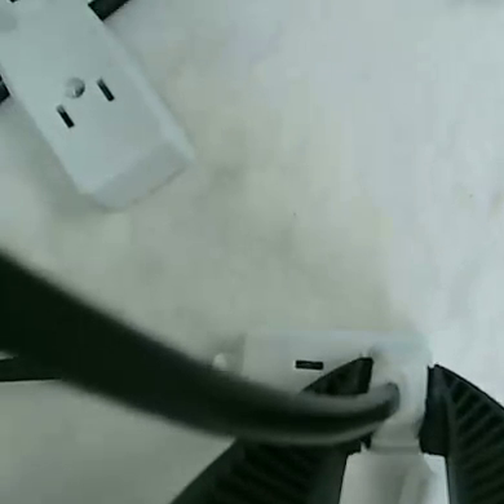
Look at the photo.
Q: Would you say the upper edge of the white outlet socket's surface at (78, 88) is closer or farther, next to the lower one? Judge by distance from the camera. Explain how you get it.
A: Normal (right, down, forward): (-0.23, -0.27, -0.94)
Result: Farther.
